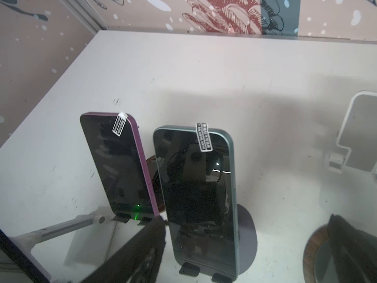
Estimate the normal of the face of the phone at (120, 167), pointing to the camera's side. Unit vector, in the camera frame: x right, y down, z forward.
[-0.45, 0.43, -0.78]
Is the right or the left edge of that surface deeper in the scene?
Left
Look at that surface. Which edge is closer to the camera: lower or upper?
Upper
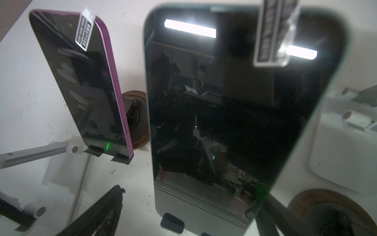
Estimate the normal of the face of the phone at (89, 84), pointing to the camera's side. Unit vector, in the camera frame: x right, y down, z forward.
[-0.24, 0.53, -0.82]
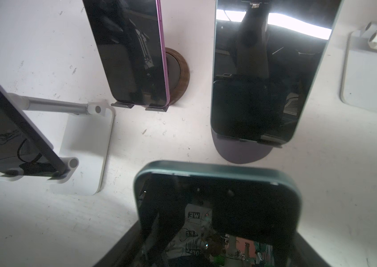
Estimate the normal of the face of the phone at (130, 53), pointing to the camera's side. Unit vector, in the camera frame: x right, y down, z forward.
[-0.24, 0.57, -0.79]
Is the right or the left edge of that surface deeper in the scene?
Left
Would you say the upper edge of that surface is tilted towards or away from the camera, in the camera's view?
Towards
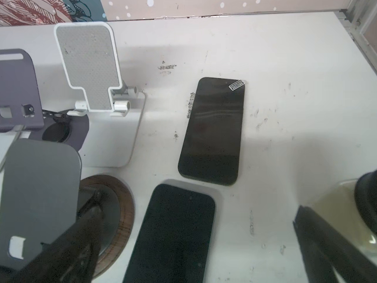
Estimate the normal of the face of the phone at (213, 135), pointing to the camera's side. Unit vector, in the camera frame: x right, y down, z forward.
[-0.12, -0.44, -0.89]
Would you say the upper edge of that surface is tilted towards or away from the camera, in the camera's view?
Away
